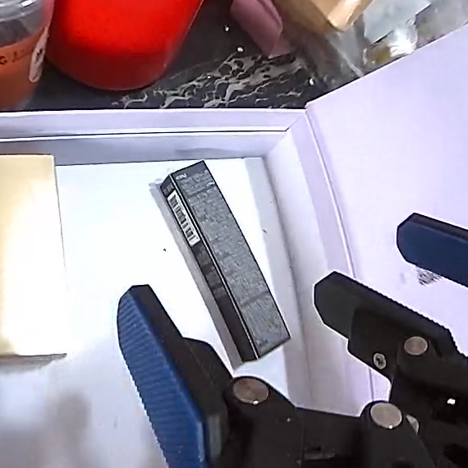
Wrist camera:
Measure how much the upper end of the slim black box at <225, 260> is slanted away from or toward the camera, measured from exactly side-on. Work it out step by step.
Ends: upper <177, 169>; lower <268, 354>
Axis, lower to upper (right, down, forward): x=-0.48, y=-0.88, z=0.06
Result: 1° away from the camera.
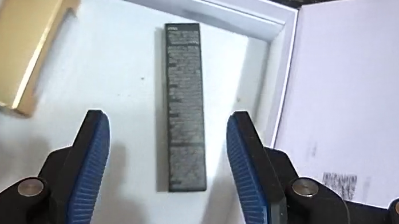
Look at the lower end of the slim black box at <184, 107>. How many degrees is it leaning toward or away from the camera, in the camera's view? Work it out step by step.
Ends: lower <188, 192>; upper <180, 22>
Axis, upper to lower (right, down, forward): x=0.06, y=0.99, z=-0.14
Result: 9° toward the camera.
